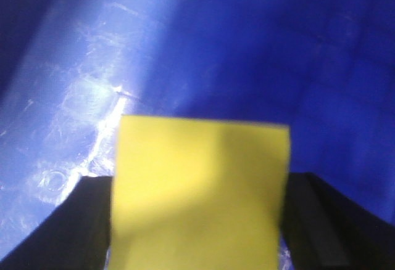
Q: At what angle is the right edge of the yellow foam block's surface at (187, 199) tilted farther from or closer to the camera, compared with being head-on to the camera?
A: 4° farther from the camera.
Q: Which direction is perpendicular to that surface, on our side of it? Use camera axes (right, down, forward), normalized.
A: [0.11, -0.06, -0.99]
